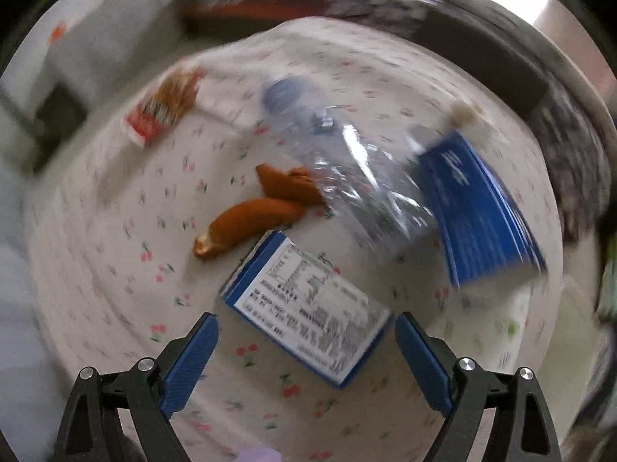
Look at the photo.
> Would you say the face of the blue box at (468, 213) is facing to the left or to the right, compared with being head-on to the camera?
to the left
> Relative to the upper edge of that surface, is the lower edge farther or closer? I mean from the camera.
closer
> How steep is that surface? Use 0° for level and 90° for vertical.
51°
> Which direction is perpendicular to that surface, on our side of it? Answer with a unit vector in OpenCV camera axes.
[-0.73, -0.46, -0.50]
